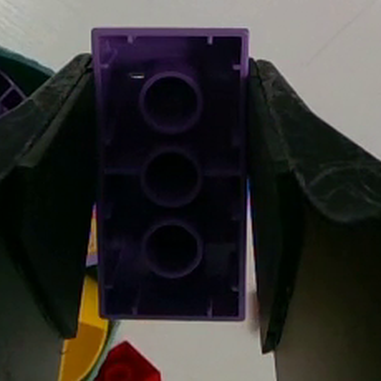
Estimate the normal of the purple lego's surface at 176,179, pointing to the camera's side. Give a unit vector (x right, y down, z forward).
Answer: x=-0.02, y=0.30, z=-0.95
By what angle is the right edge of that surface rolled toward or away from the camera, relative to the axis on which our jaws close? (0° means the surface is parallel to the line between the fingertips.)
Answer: 0°
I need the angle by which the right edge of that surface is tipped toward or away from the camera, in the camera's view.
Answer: 3° toward the camera
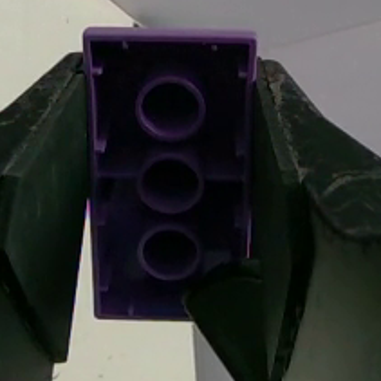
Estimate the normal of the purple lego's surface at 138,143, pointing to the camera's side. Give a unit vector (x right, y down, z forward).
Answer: x=-0.08, y=0.43, z=-0.90
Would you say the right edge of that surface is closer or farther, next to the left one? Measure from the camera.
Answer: Closer
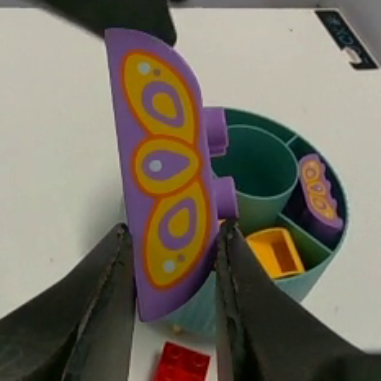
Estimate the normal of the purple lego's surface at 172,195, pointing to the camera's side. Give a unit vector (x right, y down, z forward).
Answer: x=0.24, y=0.01, z=-0.97
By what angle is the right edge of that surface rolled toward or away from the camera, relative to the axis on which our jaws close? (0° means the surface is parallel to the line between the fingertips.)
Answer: 15° away from the camera
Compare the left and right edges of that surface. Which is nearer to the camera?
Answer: The left edge
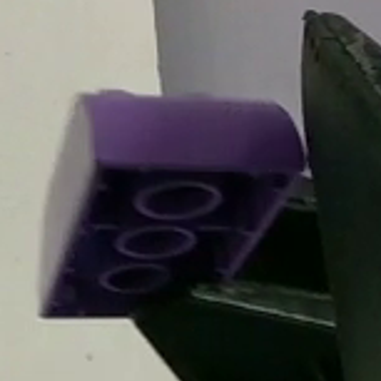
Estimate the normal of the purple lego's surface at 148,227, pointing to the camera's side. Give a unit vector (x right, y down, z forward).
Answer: x=0.10, y=0.88, z=-0.46
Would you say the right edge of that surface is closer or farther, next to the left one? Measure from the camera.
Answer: Farther
